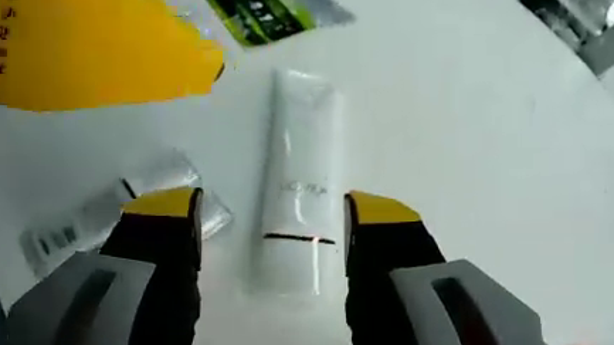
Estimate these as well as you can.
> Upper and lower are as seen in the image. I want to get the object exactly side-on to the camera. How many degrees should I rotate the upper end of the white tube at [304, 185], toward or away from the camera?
Turn it 38 degrees toward the camera.
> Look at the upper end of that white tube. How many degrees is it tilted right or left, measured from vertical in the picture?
4 degrees right.
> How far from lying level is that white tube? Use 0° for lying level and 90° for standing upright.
8 degrees.
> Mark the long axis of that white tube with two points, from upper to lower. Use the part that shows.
[311, 72] and [294, 296]
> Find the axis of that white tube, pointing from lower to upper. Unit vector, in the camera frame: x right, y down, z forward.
(0.05, -0.82, 0.57)
